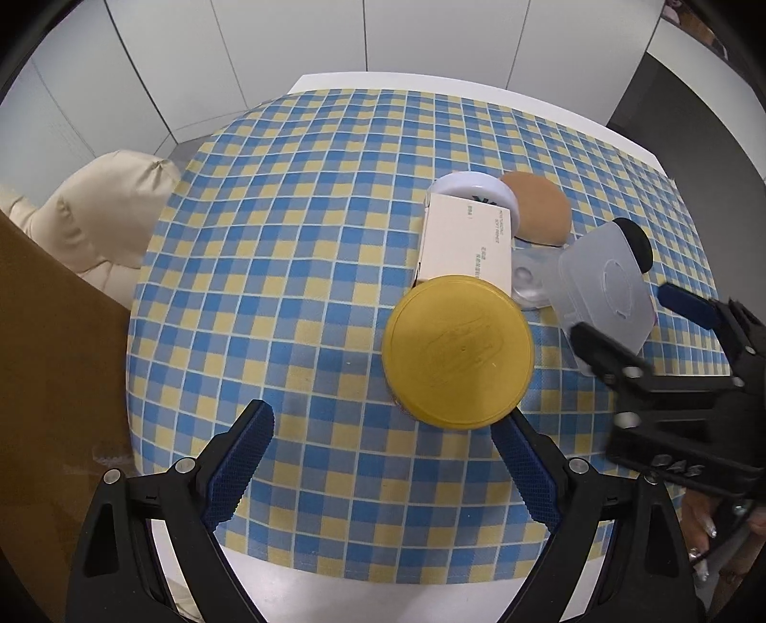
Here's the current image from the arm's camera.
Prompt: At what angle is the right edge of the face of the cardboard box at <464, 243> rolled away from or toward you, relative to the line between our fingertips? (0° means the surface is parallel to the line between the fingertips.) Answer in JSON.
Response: {"direction": "toward", "degrees": 4}

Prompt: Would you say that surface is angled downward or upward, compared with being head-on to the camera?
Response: up

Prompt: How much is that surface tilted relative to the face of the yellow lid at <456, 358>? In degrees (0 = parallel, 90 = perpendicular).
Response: 3°

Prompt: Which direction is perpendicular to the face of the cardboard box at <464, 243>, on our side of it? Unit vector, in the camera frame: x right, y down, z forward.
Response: [-0.04, -0.33, -0.94]

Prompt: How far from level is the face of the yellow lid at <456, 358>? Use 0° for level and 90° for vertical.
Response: 3°

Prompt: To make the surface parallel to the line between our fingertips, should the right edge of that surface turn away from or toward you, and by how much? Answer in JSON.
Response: {"turn": "away", "degrees": 1}

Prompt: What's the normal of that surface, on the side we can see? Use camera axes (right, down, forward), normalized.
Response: [0.00, -0.29, -0.96]

